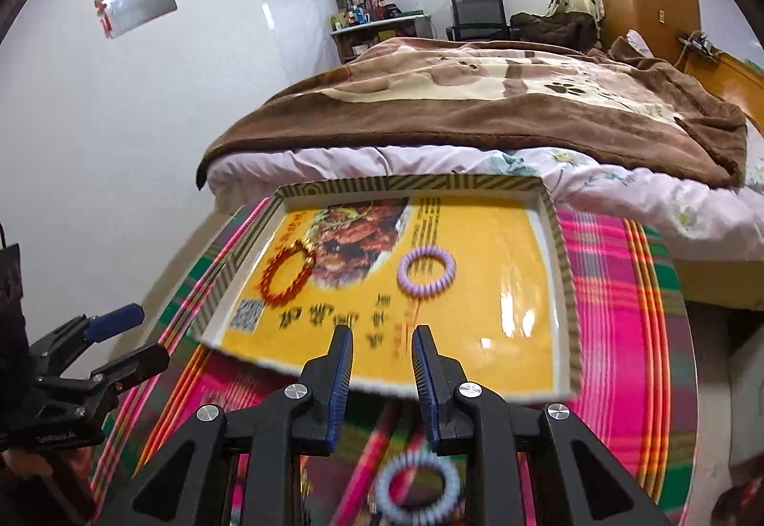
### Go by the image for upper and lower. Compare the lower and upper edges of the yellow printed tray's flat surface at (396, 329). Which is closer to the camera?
lower

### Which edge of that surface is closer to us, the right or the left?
right

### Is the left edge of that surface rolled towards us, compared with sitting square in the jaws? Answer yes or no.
no

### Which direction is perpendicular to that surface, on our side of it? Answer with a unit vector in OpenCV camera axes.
(-0.21, -0.65, -0.74)

